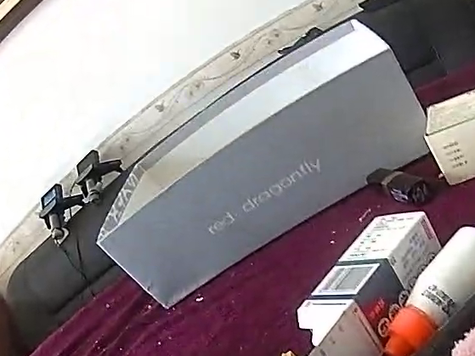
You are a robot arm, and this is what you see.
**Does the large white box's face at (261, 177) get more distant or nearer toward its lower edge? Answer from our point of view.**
More distant.

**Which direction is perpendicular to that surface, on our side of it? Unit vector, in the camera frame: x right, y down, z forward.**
(-0.03, 0.42, -0.91)

